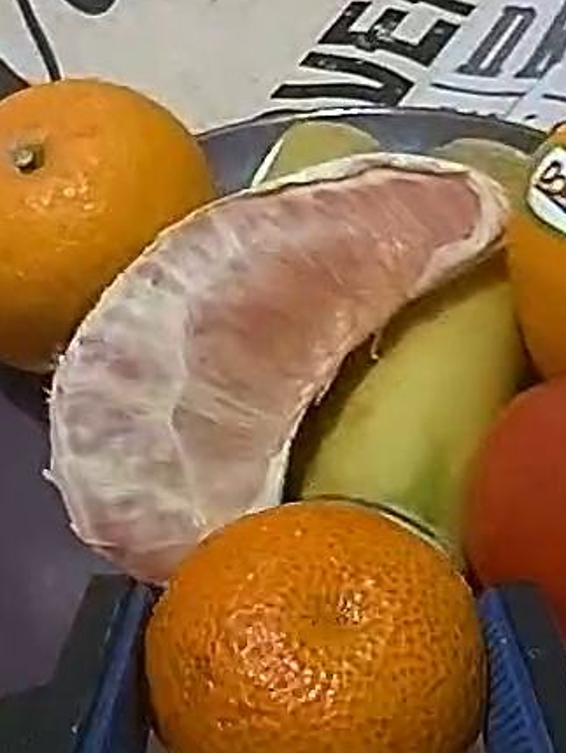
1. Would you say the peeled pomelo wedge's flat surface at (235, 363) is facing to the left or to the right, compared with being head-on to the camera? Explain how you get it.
Normal (right, down, forward): (0.18, -0.33, -0.92)
Result: to the right
